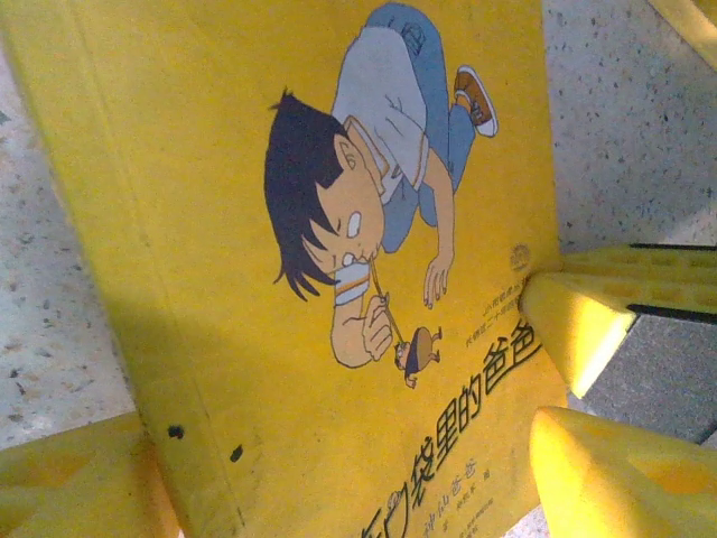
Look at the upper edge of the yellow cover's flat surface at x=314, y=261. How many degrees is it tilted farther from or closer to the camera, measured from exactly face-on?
Closer to the camera by 4°
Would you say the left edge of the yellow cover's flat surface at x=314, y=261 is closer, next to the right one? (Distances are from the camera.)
Yes
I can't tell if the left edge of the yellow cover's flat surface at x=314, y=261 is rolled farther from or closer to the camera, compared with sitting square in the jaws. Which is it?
Closer to the camera
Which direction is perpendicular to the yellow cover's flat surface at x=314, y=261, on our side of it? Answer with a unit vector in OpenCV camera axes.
x=0.69, y=0.07, z=-0.72
